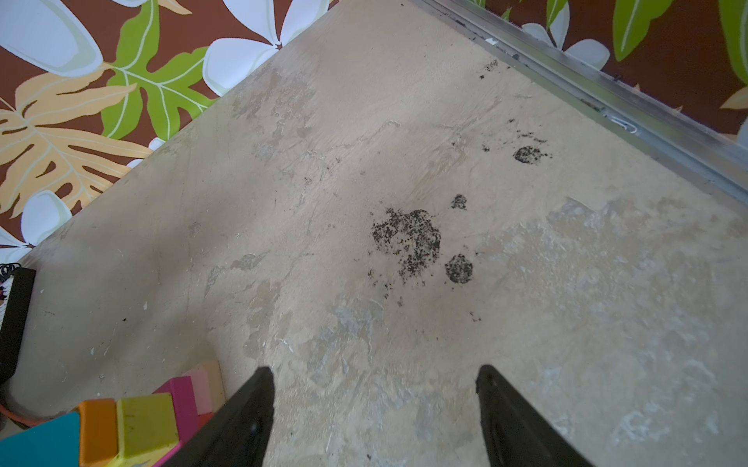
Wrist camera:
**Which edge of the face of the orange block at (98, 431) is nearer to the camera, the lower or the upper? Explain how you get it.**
Normal (right, down, forward): (0.77, -0.63, -0.06)
Result: lower

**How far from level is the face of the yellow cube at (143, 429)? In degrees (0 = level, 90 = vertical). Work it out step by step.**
Normal (right, down, forward): (0.81, -0.58, -0.08)
Up: (-0.32, -0.38, -0.87)
Result: 88 degrees

